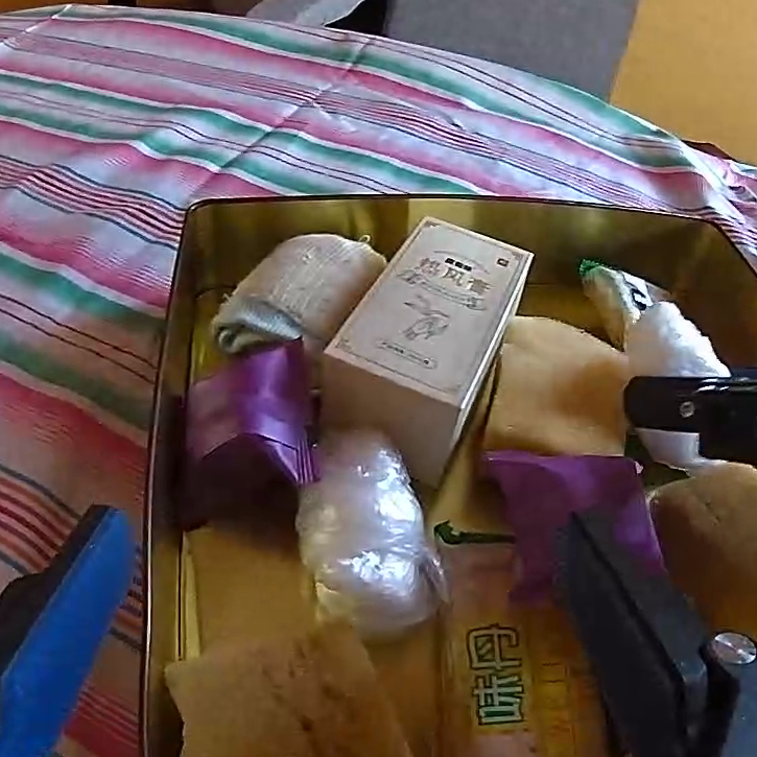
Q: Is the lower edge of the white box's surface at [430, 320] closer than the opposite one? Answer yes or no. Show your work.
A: Normal (right, down, forward): (0.11, -0.64, -0.76)
Result: yes
